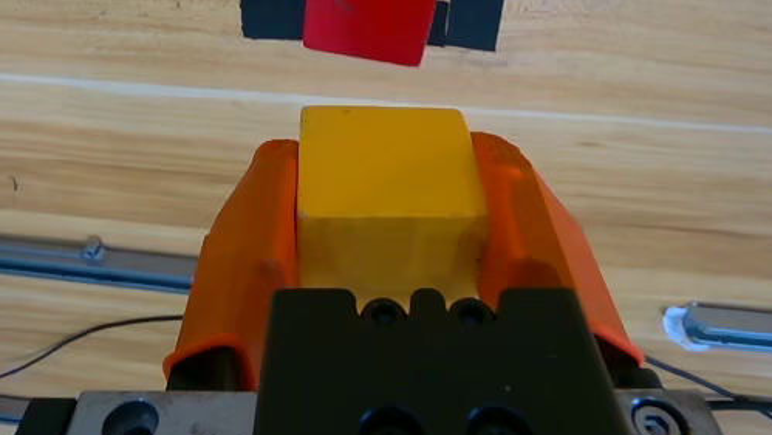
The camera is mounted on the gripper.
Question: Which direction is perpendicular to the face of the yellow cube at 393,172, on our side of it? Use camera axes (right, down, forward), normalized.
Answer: [0.06, -0.62, -0.78]

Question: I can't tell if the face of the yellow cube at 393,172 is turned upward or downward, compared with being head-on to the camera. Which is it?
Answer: up

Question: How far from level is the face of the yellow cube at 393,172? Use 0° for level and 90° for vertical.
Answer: 84 degrees

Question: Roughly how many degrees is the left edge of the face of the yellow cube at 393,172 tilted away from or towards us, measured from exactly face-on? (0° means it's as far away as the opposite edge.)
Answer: towards by 5 degrees

